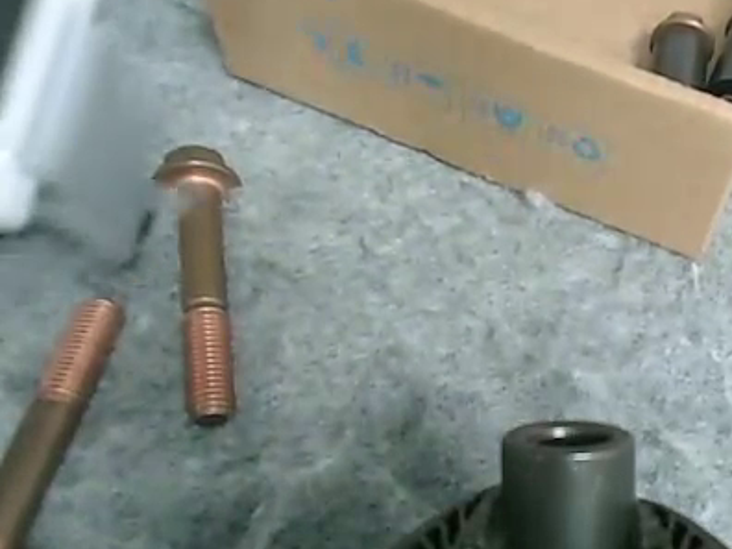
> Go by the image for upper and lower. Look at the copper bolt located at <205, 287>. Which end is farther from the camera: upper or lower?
upper
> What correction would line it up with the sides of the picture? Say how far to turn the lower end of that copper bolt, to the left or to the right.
turn it 2 degrees left
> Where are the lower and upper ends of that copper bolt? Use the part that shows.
<209, 424> and <200, 146>
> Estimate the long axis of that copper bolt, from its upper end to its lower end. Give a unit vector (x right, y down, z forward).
x=0.09, y=0.82, z=-0.56
